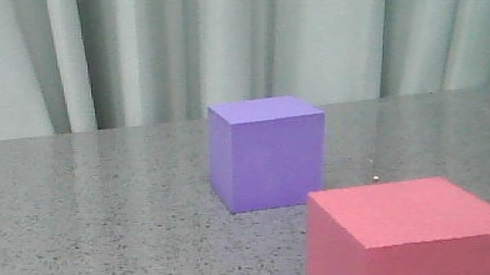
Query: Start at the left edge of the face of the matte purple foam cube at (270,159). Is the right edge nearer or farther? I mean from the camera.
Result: farther
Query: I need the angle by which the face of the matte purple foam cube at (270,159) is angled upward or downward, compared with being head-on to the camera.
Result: downward by 18°
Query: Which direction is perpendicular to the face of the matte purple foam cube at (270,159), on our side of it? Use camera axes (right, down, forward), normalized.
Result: x=0.28, y=0.26, z=-0.93
